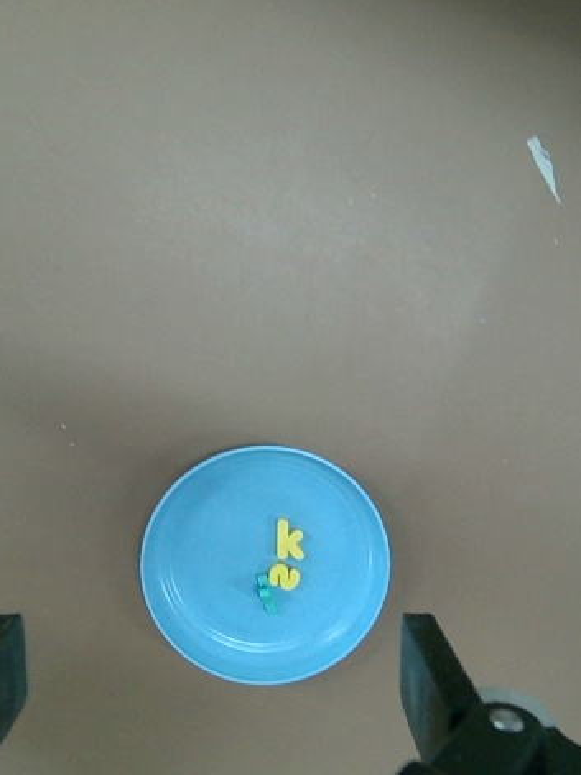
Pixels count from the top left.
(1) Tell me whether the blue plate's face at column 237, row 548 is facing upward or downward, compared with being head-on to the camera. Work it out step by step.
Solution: Normal (right, down, forward): (0.07, 0.11, -0.99)
Result: Downward
